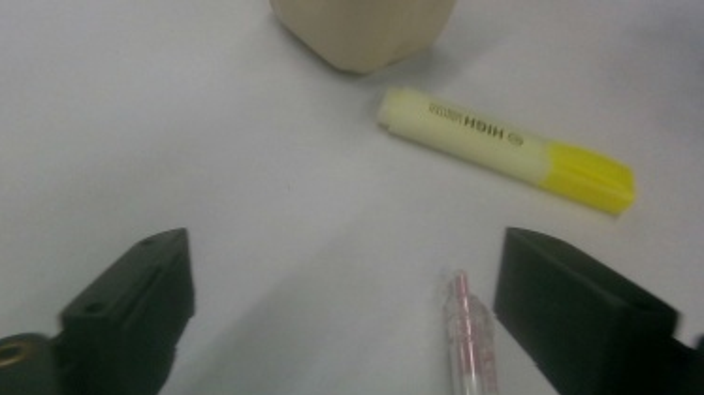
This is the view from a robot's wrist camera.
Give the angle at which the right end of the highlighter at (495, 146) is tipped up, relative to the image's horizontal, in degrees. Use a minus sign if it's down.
-19
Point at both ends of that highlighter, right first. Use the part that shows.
(637, 195) and (379, 106)
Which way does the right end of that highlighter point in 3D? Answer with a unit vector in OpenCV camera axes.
x=0.94, y=0.34, z=0.02
